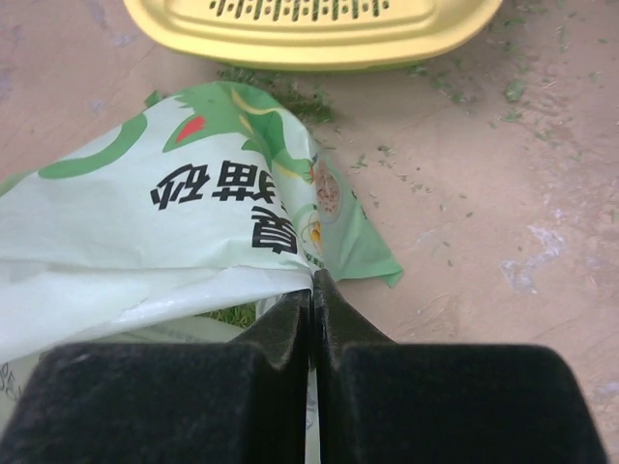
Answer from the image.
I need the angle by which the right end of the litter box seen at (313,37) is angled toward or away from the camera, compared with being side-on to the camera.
10 degrees toward the camera.

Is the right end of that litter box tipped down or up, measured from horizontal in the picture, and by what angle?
0 degrees.

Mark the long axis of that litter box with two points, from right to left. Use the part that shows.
(493,40) and (131,37)

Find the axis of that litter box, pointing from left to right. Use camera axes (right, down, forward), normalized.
(0.99, 0.07, -0.14)

